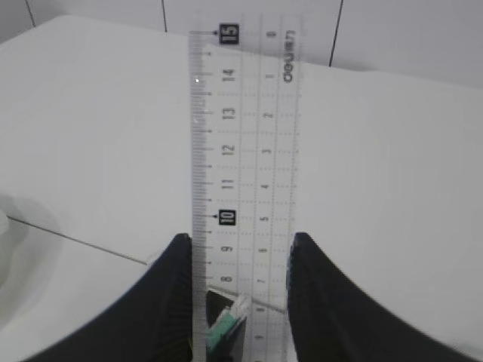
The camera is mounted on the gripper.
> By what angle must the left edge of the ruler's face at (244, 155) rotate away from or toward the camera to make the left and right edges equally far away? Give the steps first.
Normal (right, down, forward): x=0.00, y=0.25, z=-0.97
Result: Turn it 1° away from the camera
